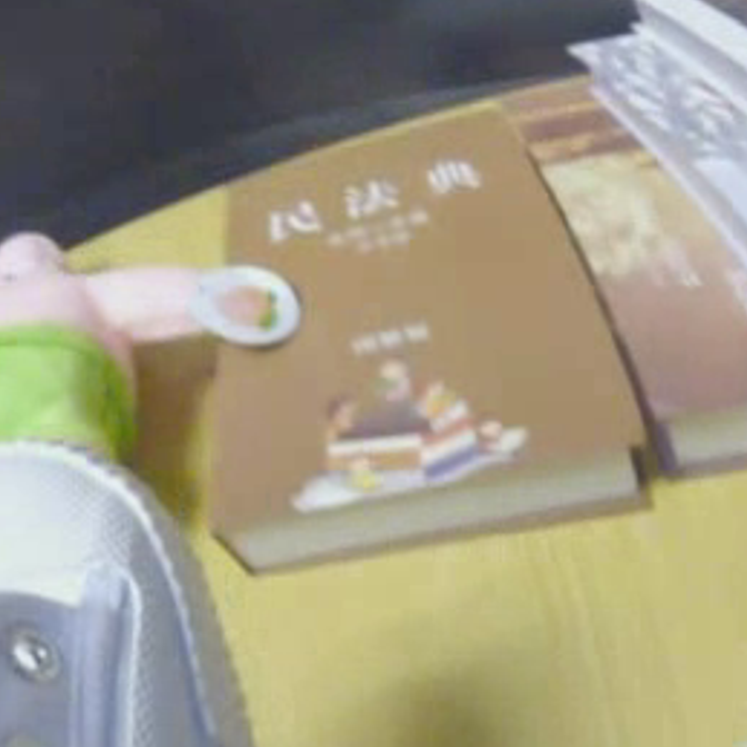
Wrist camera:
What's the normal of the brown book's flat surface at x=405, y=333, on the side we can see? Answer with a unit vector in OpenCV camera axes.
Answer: [-0.36, -0.65, -0.67]
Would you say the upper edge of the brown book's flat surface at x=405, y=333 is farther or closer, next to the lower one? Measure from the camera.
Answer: farther
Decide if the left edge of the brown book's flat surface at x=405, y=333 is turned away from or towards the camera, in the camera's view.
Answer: away
